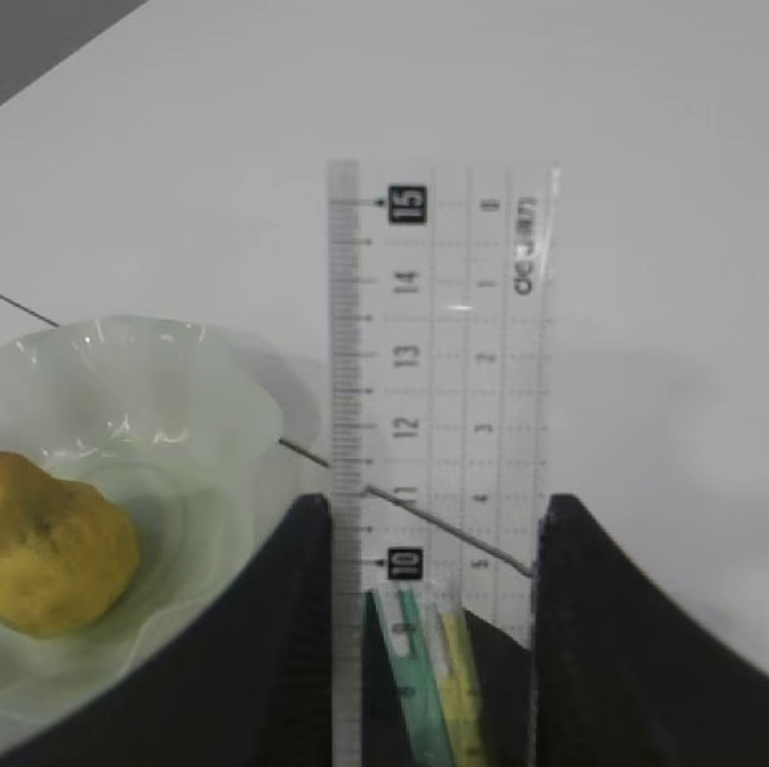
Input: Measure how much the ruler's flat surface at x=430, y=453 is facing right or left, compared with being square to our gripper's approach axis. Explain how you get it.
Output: Normal (right, down, forward): (-0.04, 0.25, -0.97)
Fingers: (0.04, -0.45, 0.89)
Result: 0 degrees
